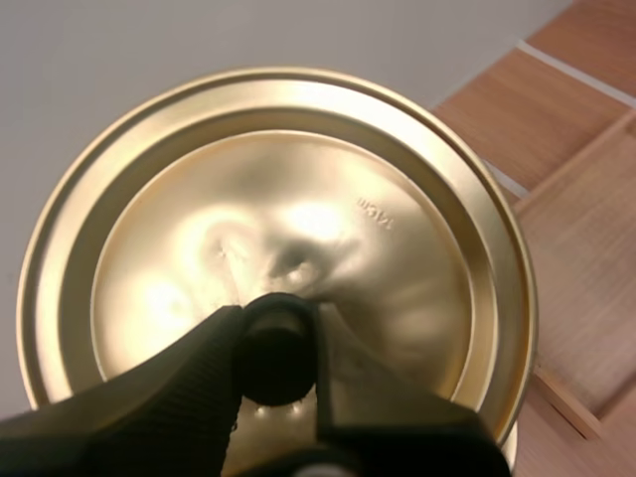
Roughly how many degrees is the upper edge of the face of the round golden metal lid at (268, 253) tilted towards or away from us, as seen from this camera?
3 deg towards
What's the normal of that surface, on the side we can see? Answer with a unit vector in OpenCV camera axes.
[-0.01, 0.02, -1.00]
